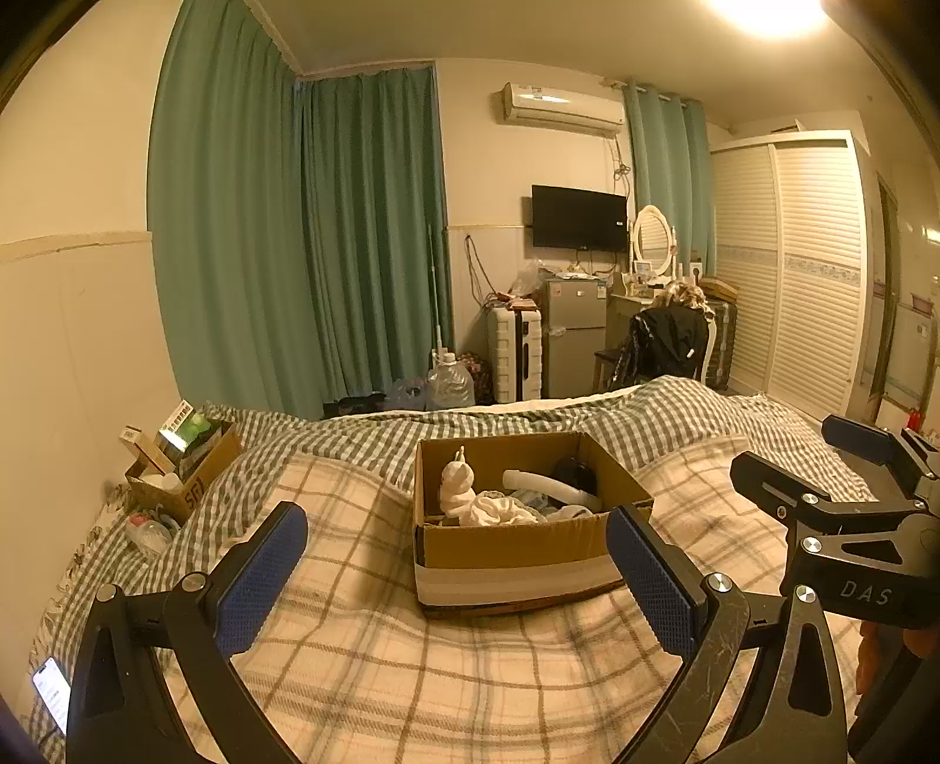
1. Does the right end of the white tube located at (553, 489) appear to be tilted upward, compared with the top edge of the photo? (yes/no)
no
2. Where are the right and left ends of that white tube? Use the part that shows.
(602, 504) and (503, 472)
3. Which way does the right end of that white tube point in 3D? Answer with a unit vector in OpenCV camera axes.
x=0.90, y=0.24, z=-0.36
